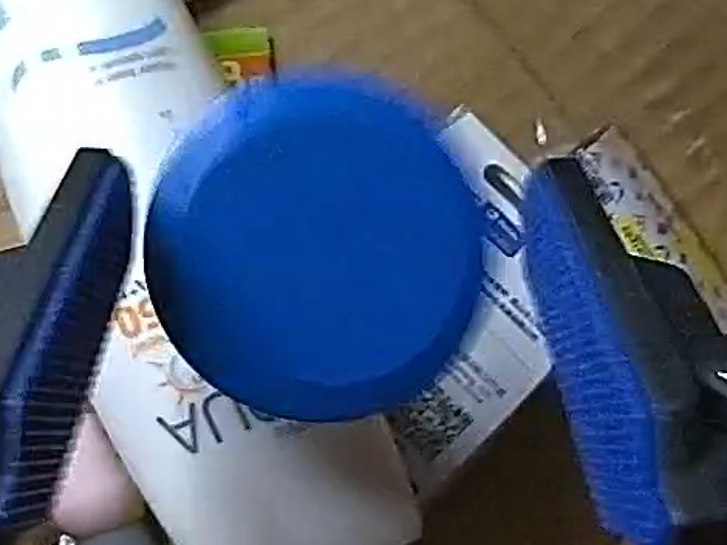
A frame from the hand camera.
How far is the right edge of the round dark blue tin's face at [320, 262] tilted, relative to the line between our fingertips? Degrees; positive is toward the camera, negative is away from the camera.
-7
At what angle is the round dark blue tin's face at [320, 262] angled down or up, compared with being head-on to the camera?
4 deg down
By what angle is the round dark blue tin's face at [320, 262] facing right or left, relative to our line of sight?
8 deg right
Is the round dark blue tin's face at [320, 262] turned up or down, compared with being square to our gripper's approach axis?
Up
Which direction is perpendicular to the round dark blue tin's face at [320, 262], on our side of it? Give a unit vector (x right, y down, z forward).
x=0.18, y=0.08, z=-0.98
